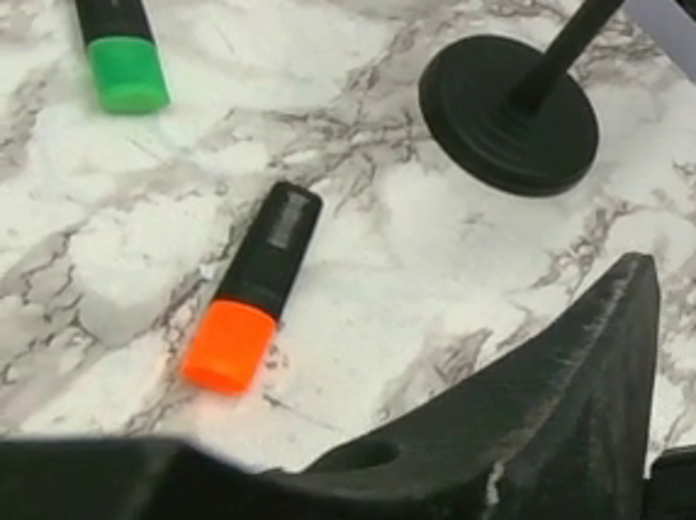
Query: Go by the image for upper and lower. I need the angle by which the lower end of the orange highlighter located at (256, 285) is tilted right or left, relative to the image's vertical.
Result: Left by 25°
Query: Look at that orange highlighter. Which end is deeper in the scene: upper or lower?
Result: The upper end
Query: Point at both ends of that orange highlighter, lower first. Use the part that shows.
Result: (208, 389) and (301, 188)
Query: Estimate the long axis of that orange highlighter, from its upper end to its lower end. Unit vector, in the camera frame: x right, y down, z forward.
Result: (-0.25, 0.75, -0.60)
